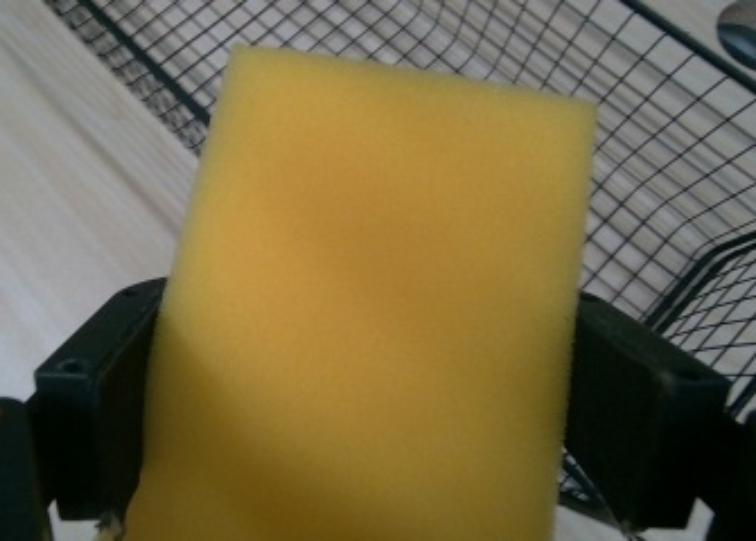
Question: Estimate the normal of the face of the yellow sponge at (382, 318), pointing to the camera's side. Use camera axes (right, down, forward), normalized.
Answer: [0.11, -0.10, -0.99]

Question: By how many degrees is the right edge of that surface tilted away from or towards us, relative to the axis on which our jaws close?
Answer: Towards us by 3 deg.

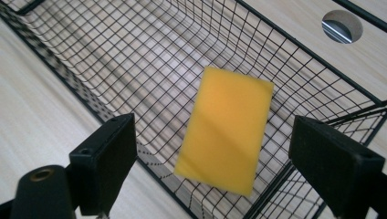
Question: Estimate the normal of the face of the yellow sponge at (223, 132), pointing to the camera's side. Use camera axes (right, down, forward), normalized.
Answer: [-0.02, -0.27, -0.96]

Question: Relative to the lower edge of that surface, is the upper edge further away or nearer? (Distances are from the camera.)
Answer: Further away.

